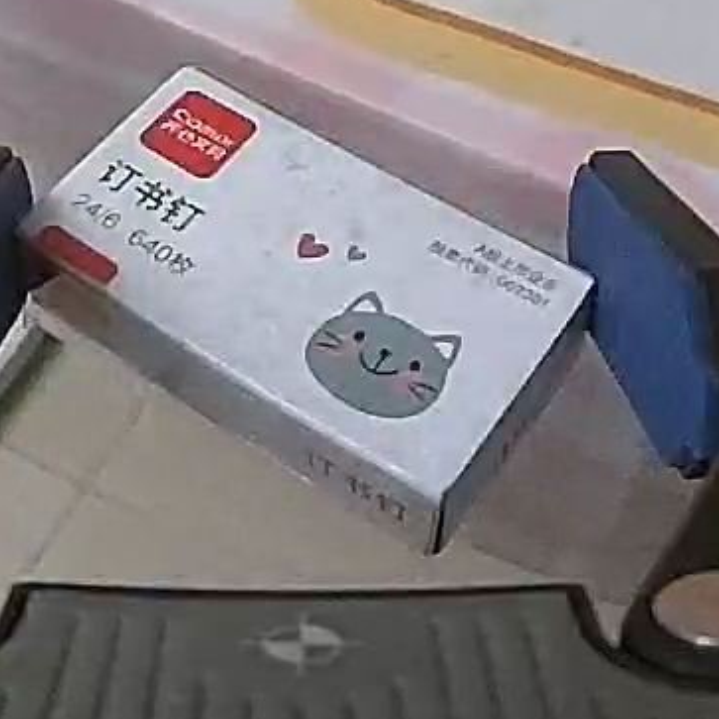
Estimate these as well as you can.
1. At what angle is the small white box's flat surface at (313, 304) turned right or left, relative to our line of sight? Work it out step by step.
Normal (right, down, forward): x=0.07, y=-0.57, z=-0.82
Result: Right by 3 deg.
